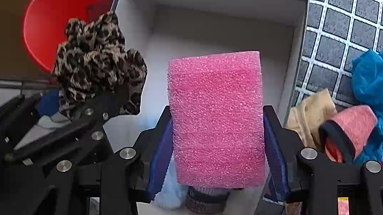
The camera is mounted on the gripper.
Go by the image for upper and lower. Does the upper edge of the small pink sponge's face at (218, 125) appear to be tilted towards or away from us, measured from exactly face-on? Towards us
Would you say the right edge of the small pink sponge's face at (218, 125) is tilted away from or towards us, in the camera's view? Towards us
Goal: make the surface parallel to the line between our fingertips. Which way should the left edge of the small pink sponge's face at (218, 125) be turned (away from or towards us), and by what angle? Turn it towards us by 10 degrees
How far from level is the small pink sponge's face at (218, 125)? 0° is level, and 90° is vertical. 5 degrees
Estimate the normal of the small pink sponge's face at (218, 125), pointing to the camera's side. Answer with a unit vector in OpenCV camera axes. x=-0.28, y=0.18, z=-0.94
